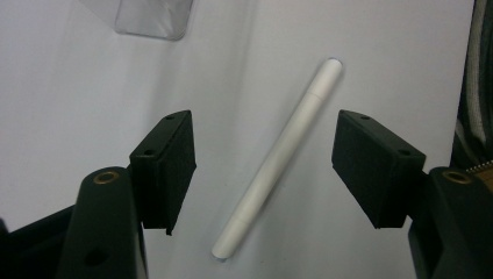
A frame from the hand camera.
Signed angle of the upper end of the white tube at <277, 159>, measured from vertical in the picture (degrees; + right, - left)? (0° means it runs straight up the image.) 31
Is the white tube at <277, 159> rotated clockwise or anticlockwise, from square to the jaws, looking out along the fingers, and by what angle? 31° clockwise
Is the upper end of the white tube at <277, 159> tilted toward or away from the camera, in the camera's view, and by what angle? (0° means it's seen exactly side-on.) 3° toward
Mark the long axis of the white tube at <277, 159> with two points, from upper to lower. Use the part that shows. <336, 59> and <218, 259>
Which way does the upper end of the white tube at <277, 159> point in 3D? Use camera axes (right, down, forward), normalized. (0.50, -0.86, -0.03)
